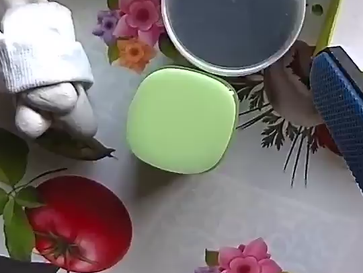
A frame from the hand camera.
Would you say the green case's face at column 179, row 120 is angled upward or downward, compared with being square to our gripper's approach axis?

Up.

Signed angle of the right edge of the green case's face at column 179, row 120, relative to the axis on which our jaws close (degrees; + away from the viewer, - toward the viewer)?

-9

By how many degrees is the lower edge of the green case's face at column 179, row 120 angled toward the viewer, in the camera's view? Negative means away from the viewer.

-2

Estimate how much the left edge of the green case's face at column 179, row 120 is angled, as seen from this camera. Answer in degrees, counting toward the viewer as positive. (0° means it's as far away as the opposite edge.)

-3

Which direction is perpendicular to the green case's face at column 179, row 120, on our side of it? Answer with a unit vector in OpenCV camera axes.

x=-0.05, y=0.07, z=-1.00

